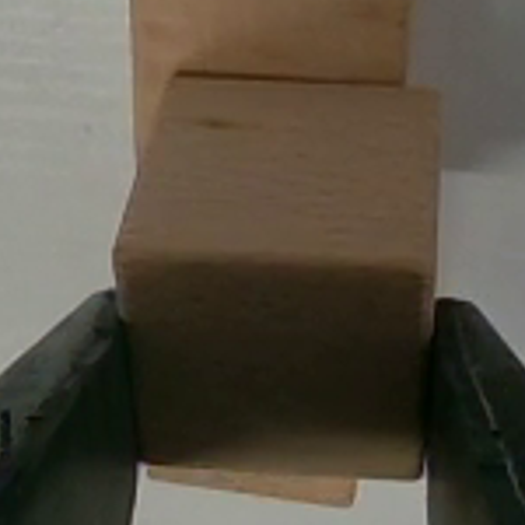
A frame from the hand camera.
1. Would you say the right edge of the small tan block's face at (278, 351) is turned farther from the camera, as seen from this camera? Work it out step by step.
Normal (right, down, forward): (-0.14, 0.65, -0.75)
Result: no
